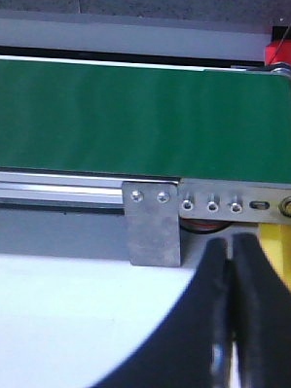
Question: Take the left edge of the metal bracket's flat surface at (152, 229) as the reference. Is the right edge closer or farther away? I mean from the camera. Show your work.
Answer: Normal (right, down, forward): x=-0.21, y=0.62, z=-0.75
Result: Closer.

